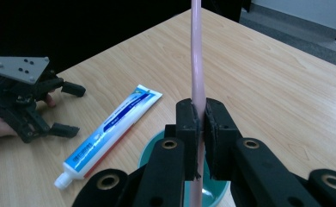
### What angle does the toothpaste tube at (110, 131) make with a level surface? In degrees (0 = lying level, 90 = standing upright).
5°

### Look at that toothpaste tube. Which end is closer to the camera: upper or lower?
The lower end

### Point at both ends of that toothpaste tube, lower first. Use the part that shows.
(58, 188) and (152, 86)

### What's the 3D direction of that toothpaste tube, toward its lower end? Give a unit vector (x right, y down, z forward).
(-0.53, 0.67, -0.52)

